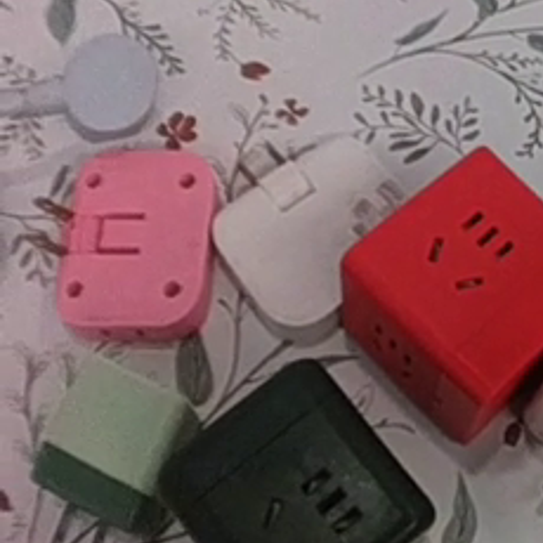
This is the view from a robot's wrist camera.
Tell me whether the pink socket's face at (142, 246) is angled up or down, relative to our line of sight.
up
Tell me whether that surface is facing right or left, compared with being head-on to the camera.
left
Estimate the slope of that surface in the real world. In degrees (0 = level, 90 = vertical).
1 degree
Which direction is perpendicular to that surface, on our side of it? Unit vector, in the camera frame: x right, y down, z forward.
(-0.11, -0.40, -0.91)
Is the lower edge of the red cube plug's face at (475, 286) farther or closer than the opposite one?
closer
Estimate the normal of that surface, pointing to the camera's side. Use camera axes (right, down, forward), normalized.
(-0.10, -0.41, -0.91)
